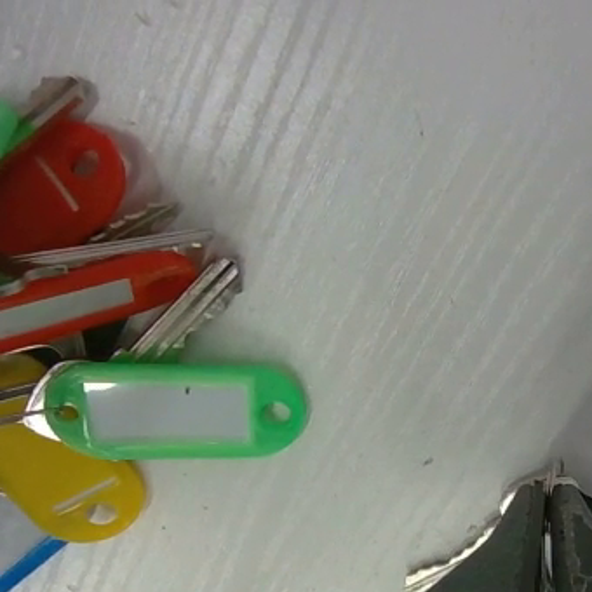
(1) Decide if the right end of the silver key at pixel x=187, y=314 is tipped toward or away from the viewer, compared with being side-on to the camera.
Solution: toward
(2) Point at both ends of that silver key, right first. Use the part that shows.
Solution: x=240, y=267 and x=131, y=364
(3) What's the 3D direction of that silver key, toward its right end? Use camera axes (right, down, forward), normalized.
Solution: [0.72, -0.66, -0.22]
